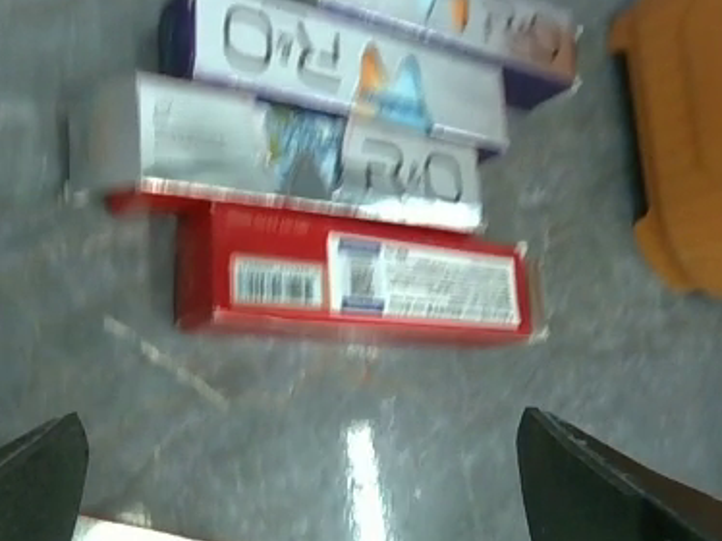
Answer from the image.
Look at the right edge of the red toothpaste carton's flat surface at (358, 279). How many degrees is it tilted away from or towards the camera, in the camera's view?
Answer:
36 degrees away from the camera.
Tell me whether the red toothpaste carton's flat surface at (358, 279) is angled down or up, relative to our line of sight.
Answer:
Up.
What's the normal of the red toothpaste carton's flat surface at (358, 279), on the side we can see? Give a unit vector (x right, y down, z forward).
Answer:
(0.58, -0.22, -0.78)
